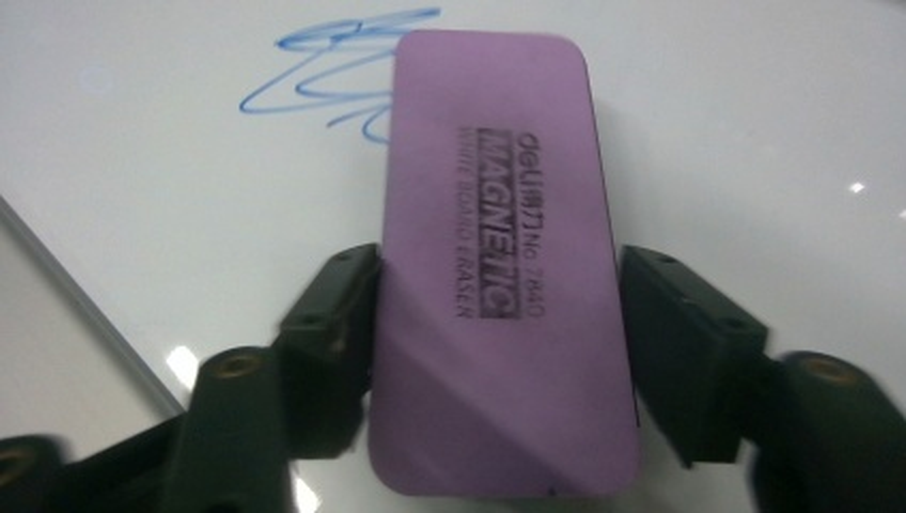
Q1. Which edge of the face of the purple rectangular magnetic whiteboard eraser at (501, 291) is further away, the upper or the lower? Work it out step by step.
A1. Normal (right, down, forward): x=0.02, y=-0.34, z=-0.94
Result: upper

